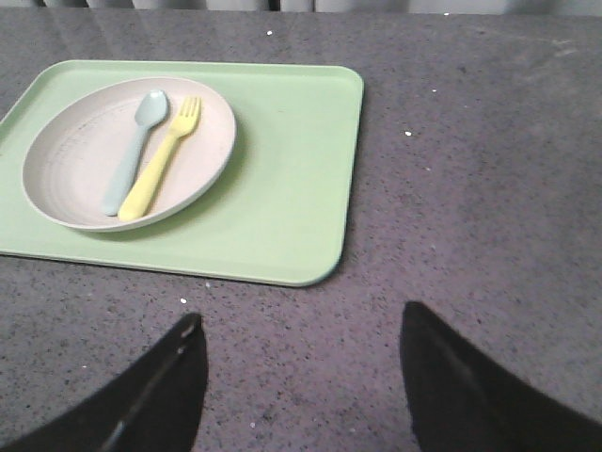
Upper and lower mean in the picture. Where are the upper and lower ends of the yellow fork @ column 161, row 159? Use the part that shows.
column 197, row 97 and column 124, row 221
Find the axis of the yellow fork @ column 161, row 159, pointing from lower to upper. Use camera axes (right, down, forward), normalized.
(0.23, -0.78, 0.58)
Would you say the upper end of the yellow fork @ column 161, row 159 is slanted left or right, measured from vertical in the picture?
Right.
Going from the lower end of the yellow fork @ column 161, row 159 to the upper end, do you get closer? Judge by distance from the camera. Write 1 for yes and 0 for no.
0
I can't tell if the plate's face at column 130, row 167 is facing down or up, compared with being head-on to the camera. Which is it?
Up.
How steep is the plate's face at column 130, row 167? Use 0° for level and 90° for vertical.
1°.
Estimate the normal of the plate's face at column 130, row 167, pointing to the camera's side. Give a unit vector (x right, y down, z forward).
(-0.07, -0.60, -0.80)
